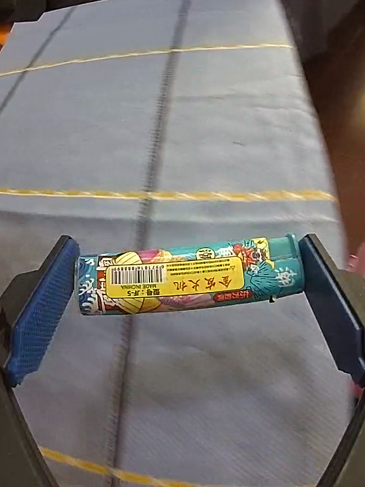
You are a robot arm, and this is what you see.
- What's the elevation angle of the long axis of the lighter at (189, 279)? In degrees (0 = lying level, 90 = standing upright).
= 6 deg.
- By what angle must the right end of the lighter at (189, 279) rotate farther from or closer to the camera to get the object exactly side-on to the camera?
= 0 deg.
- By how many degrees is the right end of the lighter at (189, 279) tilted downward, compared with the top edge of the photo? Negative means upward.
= -6
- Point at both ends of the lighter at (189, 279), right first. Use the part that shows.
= (303, 261) and (75, 287)
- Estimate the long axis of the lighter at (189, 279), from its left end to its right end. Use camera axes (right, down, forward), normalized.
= x=0.99, y=-0.11, z=0.00
